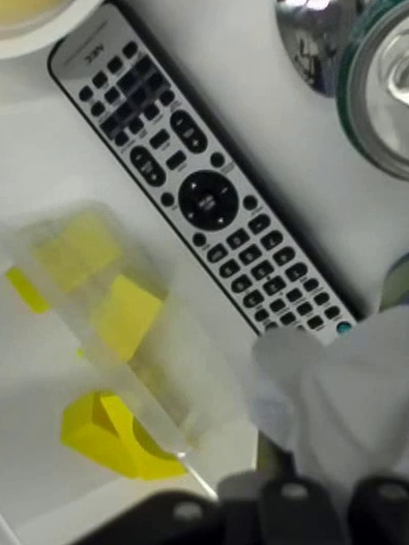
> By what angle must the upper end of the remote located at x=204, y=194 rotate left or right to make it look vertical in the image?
turn it 39° right
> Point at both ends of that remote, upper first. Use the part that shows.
x=73, y=30 and x=325, y=346
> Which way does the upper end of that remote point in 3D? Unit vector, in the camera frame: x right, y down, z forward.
[-0.63, -0.77, -0.12]
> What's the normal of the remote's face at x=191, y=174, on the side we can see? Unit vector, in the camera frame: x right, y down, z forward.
[-0.30, 0.38, -0.87]
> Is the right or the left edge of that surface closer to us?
the right edge
